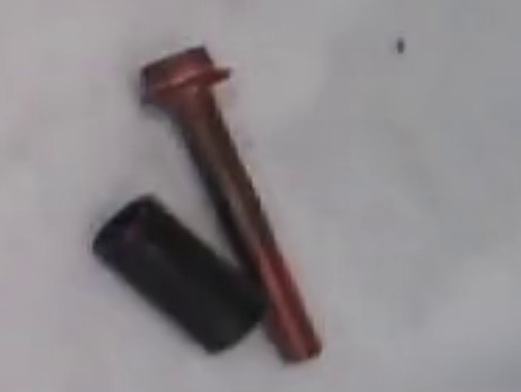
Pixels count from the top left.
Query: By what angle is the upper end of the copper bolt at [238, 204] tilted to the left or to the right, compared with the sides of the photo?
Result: Left by 25 degrees.
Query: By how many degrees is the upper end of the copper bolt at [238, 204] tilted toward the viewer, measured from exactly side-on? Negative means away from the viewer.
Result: 7
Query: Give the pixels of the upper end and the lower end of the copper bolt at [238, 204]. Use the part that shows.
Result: [170, 57] and [310, 358]
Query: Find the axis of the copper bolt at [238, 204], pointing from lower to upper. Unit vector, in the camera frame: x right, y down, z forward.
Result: (-0.38, -0.92, -0.11)
